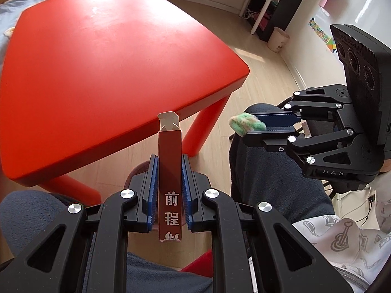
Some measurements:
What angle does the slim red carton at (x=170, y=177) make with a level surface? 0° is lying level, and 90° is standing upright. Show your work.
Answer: Ends: lower (x=170, y=241); upper (x=171, y=111)
Axis, upper to lower (right, down, forward): (0.04, 0.98, -0.22)
Up: (0.29, -0.38, -0.88)
Result: 10 degrees
